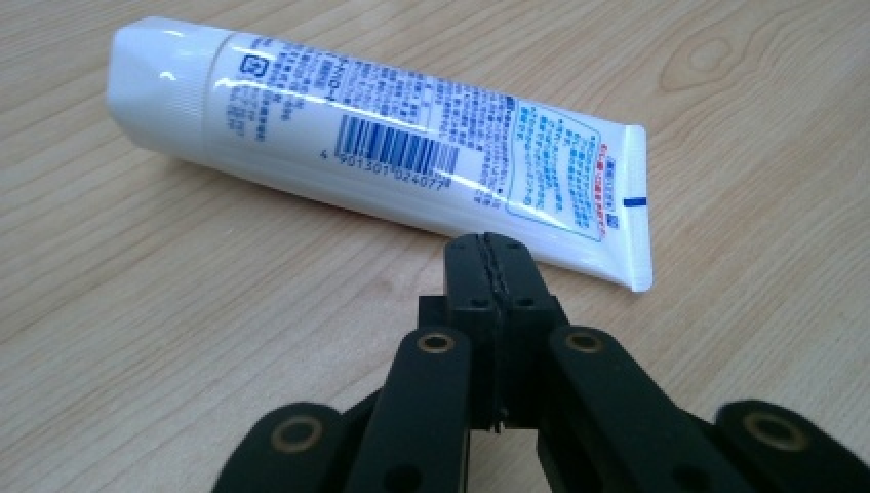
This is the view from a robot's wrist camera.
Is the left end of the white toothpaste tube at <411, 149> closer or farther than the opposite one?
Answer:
Closer
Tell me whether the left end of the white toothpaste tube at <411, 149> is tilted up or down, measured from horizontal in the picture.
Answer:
Up
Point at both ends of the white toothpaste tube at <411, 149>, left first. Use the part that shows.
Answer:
<109, 72> and <676, 218>
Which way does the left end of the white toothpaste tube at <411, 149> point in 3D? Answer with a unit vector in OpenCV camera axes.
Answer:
[-0.96, -0.20, -0.21]
